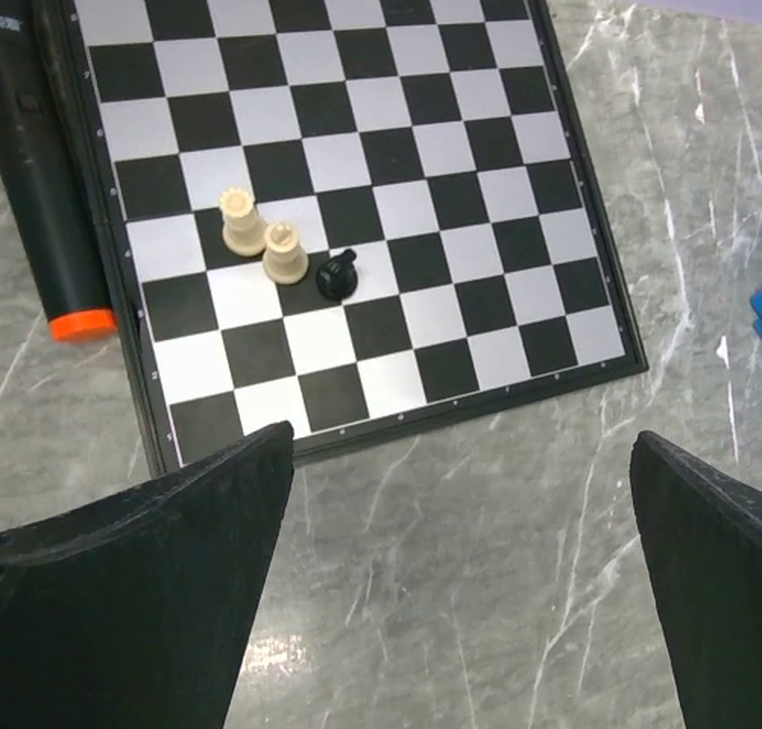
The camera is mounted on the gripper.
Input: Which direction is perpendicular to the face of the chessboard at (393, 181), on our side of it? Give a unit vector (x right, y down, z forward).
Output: x=0.11, y=-0.13, z=-0.99
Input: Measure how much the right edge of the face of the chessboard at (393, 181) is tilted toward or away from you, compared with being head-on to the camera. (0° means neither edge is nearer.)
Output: Away by 9 degrees.
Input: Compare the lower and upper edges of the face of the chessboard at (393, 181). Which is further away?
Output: Upper.
